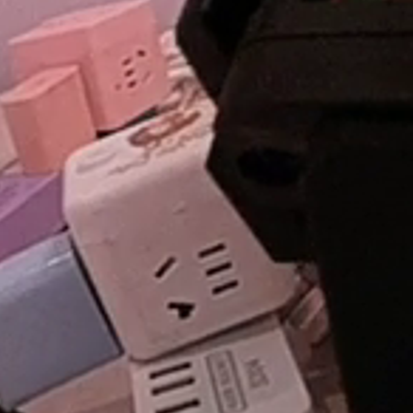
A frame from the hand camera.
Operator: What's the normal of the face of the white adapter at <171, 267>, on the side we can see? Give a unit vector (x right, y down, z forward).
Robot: x=0.07, y=0.34, z=-0.94
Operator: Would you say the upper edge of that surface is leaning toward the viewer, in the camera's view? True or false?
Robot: True
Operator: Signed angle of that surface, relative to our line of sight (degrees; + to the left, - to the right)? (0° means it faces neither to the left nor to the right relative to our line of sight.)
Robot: -3
